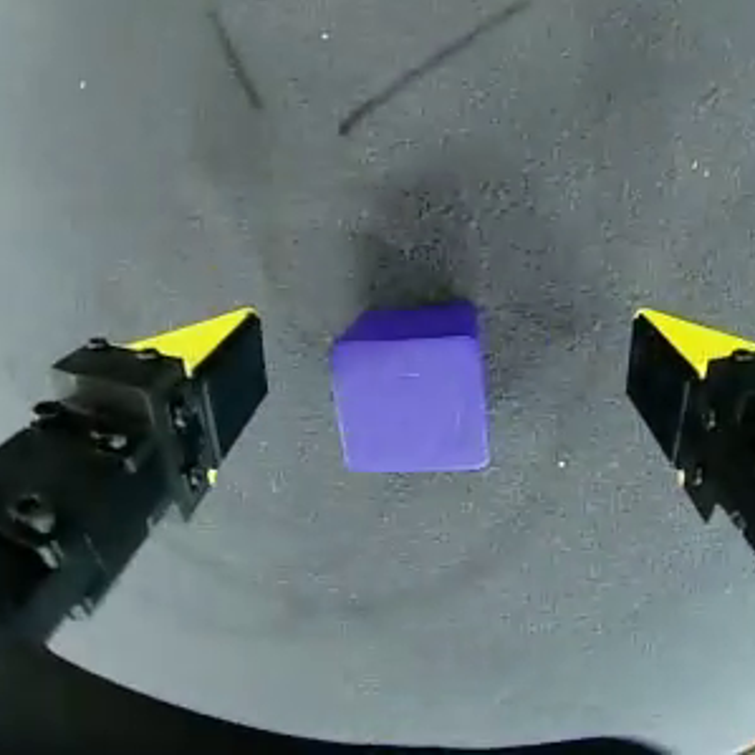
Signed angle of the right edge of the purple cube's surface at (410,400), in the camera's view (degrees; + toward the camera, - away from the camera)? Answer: 9
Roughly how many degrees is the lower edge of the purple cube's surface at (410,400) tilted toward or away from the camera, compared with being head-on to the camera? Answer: away from the camera by 23°
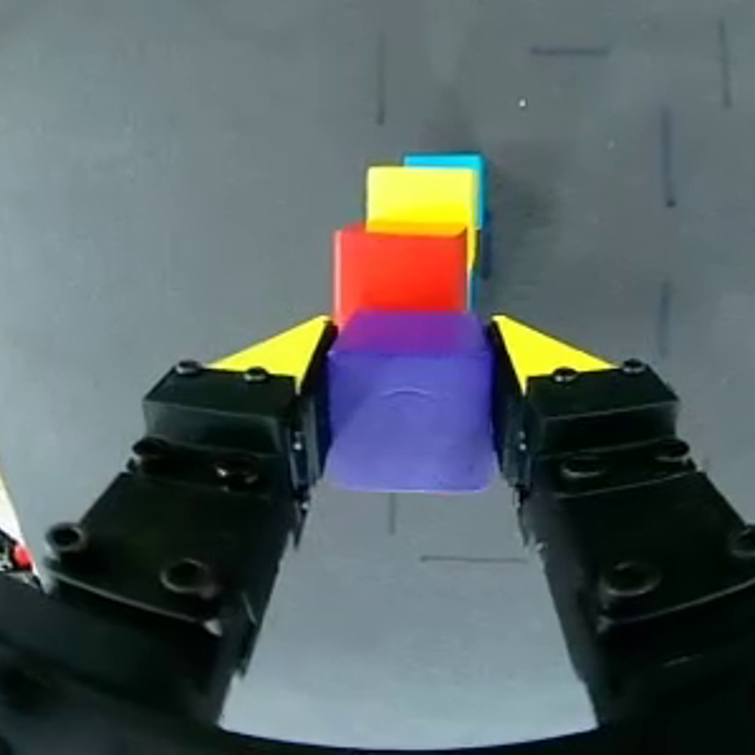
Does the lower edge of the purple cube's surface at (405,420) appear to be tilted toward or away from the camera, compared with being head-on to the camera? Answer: away from the camera
